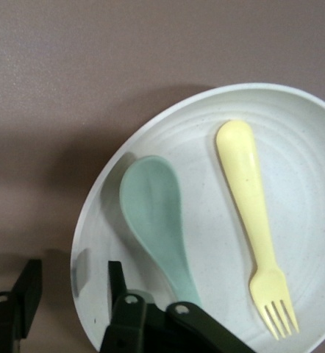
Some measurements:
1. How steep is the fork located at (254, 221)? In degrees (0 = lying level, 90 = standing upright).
0°
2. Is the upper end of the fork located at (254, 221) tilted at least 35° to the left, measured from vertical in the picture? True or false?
false
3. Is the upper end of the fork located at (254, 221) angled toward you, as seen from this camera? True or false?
true
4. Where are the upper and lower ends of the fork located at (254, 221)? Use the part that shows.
(230, 120) and (283, 339)
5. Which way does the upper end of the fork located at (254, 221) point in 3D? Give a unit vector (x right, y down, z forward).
[-0.28, -0.91, -0.30]
